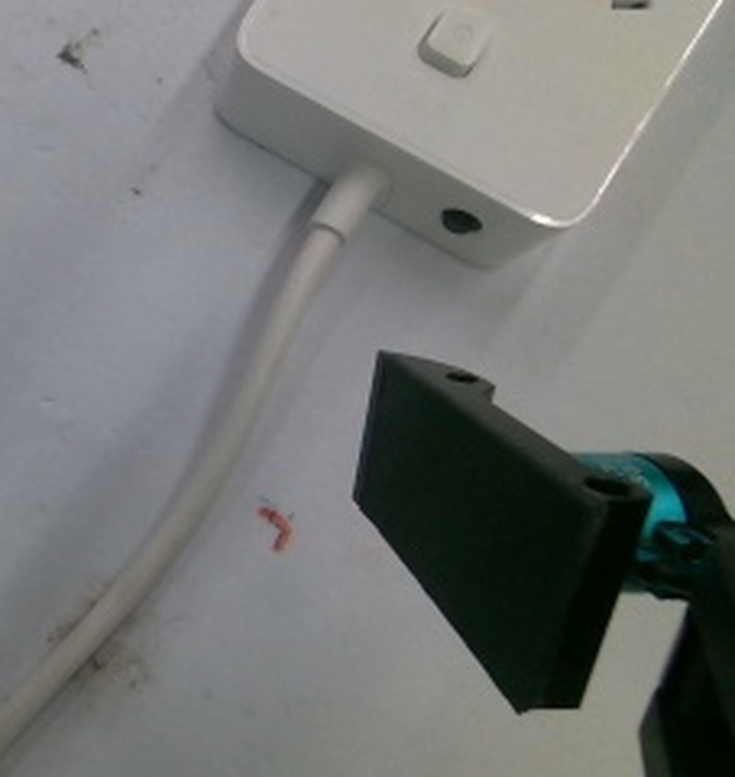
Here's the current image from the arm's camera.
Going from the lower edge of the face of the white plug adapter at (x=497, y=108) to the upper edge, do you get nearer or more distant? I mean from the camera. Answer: more distant
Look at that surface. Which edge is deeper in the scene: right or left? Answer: the right edge
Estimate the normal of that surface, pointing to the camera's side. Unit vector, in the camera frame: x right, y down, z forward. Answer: (0.33, -0.11, -0.94)
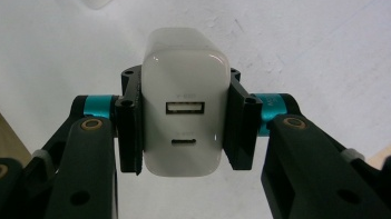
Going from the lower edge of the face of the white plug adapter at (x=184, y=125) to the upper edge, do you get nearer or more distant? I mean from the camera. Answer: nearer
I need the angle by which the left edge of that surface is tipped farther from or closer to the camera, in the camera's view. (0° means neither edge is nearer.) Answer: 7 degrees closer to the camera
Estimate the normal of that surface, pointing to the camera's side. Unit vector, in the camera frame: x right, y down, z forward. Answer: (0.16, 0.39, -0.91)
